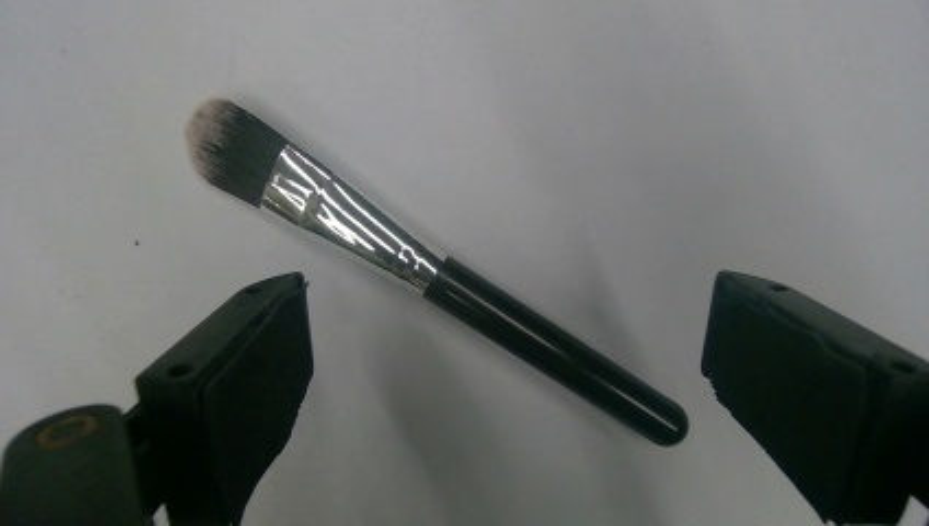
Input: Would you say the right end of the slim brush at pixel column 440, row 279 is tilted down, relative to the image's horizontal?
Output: yes
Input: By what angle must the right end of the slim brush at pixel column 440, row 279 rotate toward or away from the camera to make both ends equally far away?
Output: 0°
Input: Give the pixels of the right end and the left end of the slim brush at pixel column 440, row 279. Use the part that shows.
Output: column 685, row 434 and column 188, row 121
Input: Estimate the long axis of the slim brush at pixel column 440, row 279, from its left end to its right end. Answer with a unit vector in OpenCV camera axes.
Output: [0.84, 0.53, 0.02]
